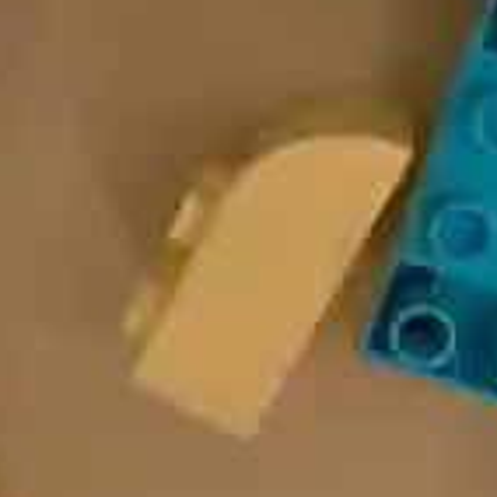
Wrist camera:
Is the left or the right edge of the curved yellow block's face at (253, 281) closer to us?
Right.
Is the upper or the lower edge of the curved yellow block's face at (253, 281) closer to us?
Upper.
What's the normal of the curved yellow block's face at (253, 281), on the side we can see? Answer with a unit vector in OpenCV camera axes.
x=-0.15, y=0.29, z=-0.95
